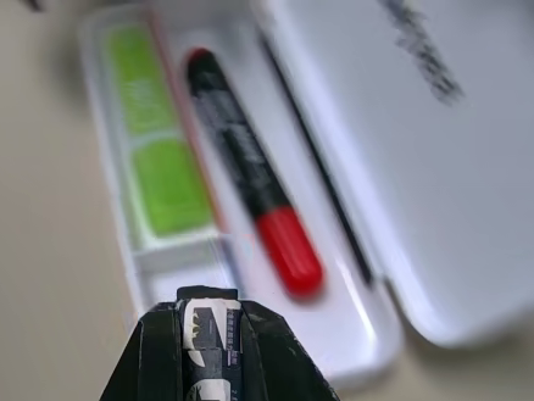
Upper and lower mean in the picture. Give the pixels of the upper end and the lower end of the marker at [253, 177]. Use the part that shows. [189, 54] and [314, 293]
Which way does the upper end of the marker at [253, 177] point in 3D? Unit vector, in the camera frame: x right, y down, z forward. [-0.42, -0.79, 0.45]
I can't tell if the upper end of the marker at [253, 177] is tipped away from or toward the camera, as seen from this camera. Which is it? away from the camera
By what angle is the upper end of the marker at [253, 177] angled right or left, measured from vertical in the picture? left by 28 degrees
